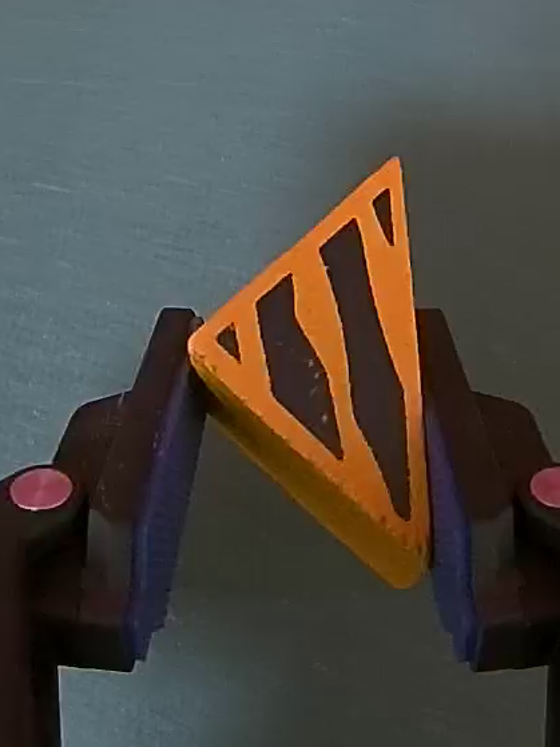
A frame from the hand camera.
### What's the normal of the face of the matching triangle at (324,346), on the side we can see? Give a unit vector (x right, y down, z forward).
(0.03, -0.37, -0.93)

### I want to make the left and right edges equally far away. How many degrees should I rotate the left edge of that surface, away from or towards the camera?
Turn it 5 degrees away from the camera

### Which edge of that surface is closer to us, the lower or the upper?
The lower edge

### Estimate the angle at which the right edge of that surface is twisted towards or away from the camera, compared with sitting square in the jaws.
3 degrees away from the camera

